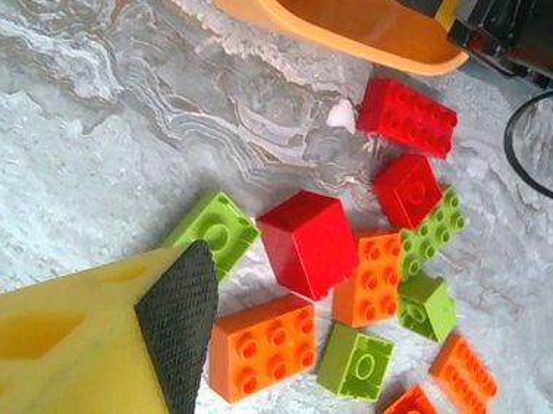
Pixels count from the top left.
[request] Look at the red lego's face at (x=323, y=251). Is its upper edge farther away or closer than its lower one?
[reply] closer
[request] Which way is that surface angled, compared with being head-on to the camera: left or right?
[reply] right
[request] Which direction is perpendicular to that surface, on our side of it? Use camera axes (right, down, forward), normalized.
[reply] x=0.55, y=0.17, z=-0.82
